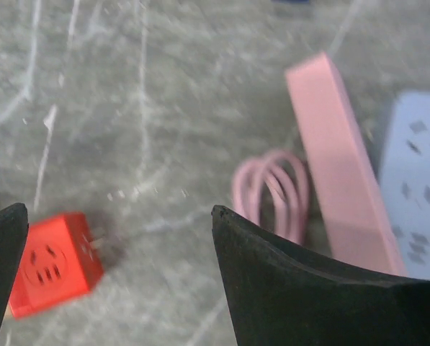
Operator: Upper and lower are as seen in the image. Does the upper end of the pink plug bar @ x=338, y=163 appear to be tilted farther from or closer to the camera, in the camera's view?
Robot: farther from the camera
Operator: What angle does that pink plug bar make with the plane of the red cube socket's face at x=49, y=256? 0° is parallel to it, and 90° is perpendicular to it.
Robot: 9 degrees
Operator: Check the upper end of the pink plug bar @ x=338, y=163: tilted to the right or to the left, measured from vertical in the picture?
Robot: to the left
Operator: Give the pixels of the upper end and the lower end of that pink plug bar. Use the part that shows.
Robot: x=310, y=58 and x=368, y=277
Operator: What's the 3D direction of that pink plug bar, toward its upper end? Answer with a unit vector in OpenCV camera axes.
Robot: [-0.15, -0.96, 0.23]
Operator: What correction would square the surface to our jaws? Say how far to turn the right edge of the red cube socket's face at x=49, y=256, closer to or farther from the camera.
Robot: turn it 7 degrees farther from the camera
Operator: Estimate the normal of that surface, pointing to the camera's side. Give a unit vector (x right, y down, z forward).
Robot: [0.13, -0.10, -0.99]
